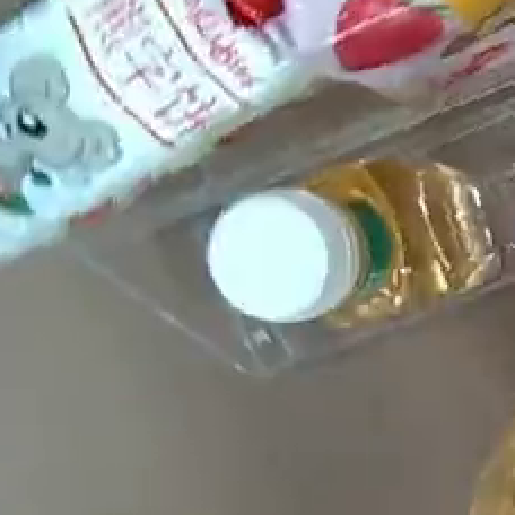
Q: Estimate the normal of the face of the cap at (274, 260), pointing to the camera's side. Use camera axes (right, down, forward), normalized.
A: x=-0.44, y=0.06, z=-0.89
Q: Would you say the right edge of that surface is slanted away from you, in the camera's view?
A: No.
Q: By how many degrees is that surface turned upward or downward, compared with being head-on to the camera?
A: 4 deg down.
